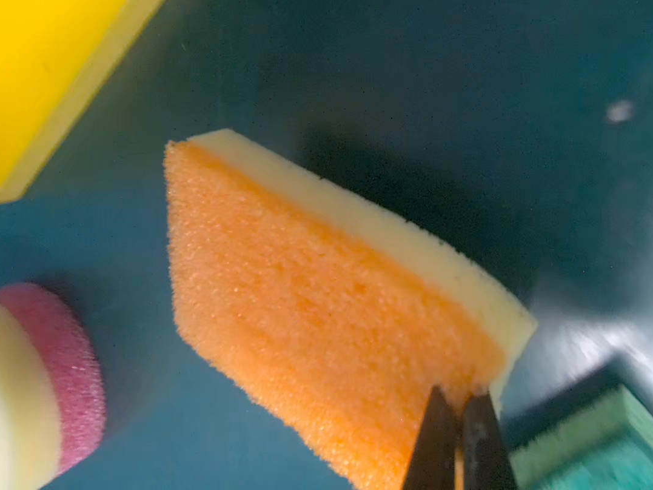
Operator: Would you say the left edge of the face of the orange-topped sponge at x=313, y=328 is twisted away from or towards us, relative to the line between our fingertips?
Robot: away
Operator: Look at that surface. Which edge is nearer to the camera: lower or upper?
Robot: upper
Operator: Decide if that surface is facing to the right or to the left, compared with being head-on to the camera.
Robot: left
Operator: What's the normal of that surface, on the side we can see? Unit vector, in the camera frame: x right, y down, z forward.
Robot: [-0.68, 0.30, -0.67]
